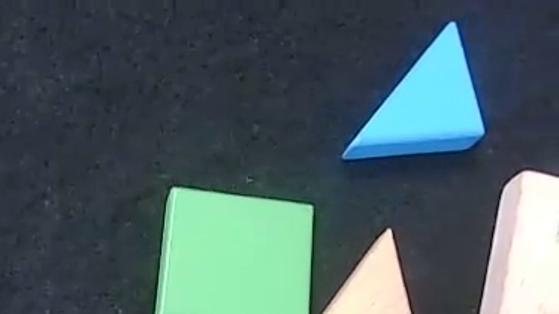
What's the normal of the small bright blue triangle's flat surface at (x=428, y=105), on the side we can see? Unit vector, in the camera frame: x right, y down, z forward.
x=0.20, y=-0.47, z=-0.86
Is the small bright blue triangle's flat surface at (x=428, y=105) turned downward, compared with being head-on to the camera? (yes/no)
no
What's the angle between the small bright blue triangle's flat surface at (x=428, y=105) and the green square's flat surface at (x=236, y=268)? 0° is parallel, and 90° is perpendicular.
4°
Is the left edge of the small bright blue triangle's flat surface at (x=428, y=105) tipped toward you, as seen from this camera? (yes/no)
yes
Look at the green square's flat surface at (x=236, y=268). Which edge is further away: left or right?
right
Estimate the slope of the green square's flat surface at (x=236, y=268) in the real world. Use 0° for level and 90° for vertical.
1°
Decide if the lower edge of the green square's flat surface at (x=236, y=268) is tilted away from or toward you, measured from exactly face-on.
toward
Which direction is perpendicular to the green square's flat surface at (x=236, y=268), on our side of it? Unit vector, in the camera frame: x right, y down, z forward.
x=0.27, y=-0.48, z=-0.84
